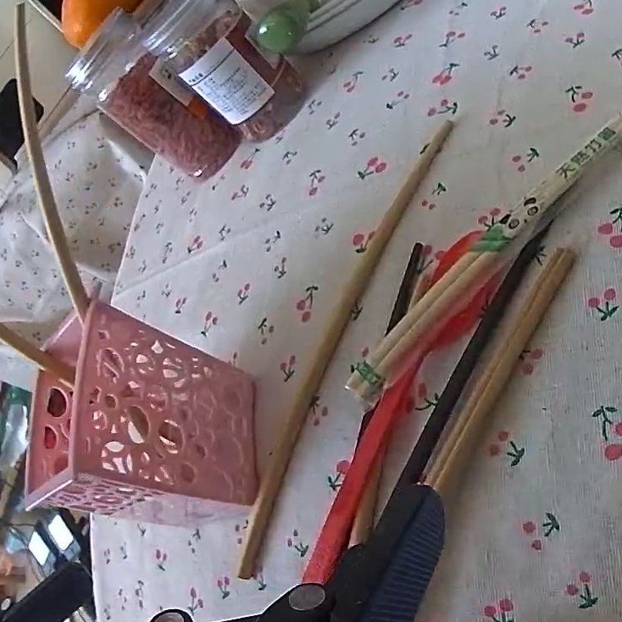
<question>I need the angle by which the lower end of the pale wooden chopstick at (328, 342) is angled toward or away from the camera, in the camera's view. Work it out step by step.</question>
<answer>Ends: lower (242, 578); upper (451, 121)
Axis, upper to lower (right, down, forward): x=-0.45, y=0.89, z=-0.07
Result: 2 degrees toward</answer>
